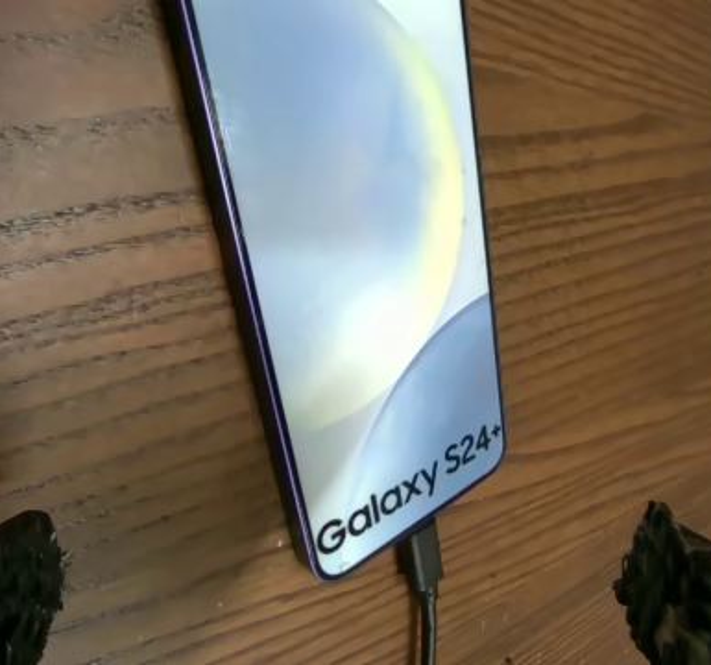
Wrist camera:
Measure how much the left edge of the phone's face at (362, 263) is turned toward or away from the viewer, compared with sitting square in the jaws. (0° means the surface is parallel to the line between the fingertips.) 36° toward
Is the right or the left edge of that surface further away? right
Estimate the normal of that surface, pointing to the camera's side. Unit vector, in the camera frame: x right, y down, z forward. (0.59, 0.17, -0.79)
